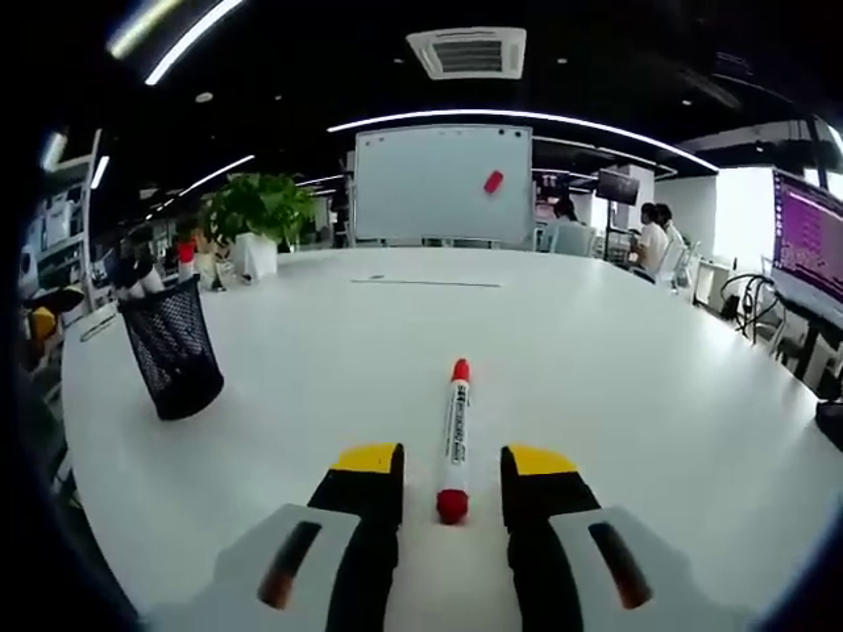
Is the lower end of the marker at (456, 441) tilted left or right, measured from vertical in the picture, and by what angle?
Left by 4°.
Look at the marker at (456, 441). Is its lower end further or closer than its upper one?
Closer.
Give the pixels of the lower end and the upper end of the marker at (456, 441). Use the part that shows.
(450, 523) and (461, 358)
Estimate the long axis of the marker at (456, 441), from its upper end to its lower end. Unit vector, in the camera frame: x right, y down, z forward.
(-0.15, 0.35, -0.92)
